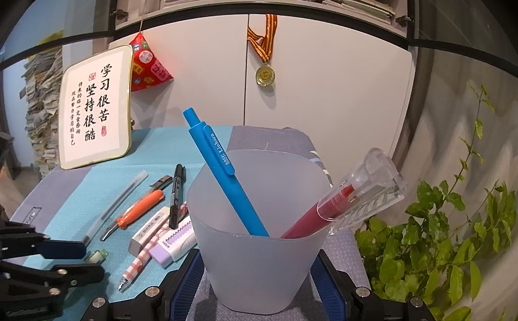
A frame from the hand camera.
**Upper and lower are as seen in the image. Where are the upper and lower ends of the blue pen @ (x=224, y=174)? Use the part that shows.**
(x=188, y=108) and (x=262, y=240)

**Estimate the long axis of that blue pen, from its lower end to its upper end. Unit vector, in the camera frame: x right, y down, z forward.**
(-0.45, -0.88, -0.14)

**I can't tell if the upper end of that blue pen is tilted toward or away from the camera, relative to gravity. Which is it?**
away from the camera

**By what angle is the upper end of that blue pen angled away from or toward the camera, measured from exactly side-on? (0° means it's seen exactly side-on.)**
toward the camera by 8 degrees

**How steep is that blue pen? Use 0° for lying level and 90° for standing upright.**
55 degrees

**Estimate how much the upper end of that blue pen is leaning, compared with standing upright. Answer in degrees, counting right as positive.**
-28

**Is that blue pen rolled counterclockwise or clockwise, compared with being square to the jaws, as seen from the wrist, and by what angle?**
counterclockwise by 27 degrees

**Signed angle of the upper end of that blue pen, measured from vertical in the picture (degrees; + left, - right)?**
29

